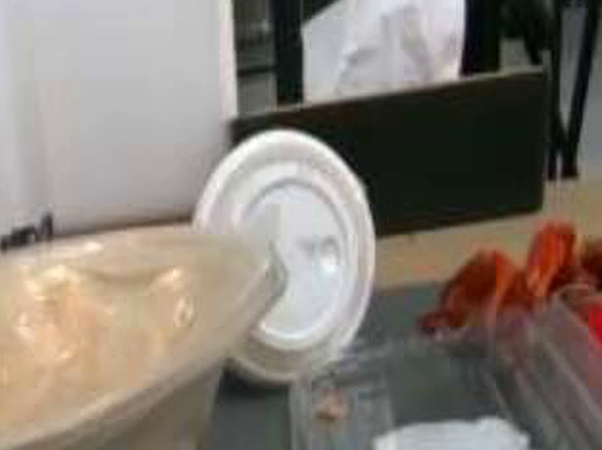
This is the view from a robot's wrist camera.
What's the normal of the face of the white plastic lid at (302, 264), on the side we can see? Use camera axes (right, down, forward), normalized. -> x=0.27, y=-0.18, z=-0.94
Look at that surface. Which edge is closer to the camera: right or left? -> left
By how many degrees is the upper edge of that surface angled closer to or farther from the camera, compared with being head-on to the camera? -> farther by 9°
